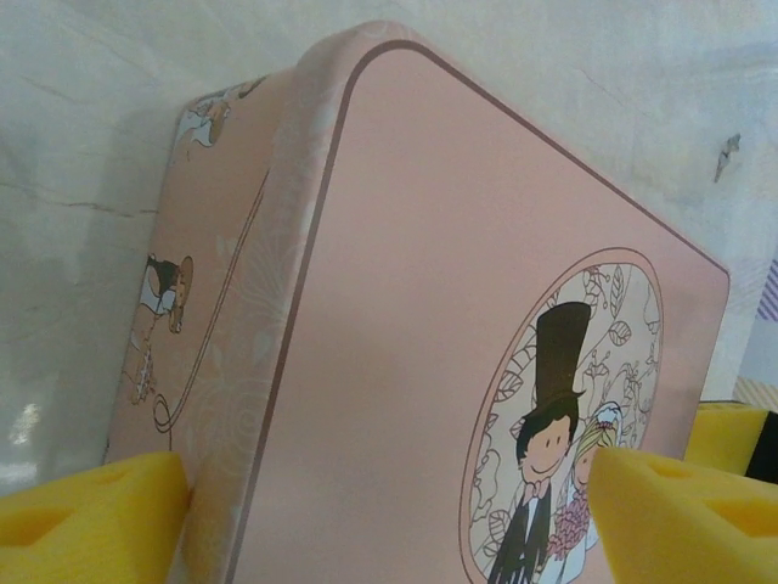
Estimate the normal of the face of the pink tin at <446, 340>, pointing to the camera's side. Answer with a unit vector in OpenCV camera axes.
x=0.61, y=0.16, z=-0.77
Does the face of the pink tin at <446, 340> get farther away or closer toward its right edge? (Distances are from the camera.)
Farther away
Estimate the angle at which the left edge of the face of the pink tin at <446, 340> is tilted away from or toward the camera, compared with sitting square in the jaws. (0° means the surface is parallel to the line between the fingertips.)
Toward by 37 degrees
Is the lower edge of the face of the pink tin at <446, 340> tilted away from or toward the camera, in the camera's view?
Away
